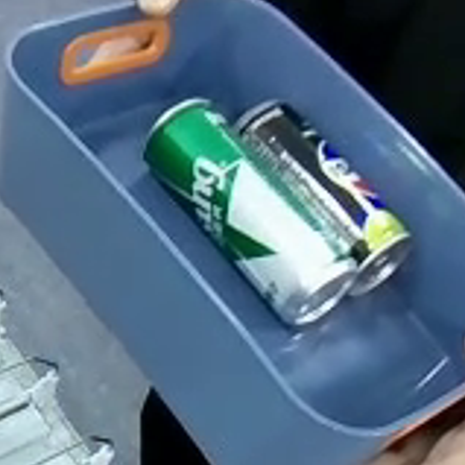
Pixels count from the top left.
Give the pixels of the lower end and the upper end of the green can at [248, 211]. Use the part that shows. [331, 309] and [160, 116]
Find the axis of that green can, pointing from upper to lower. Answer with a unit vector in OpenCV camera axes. [0.63, 0.72, -0.30]
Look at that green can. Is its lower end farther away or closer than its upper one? Closer
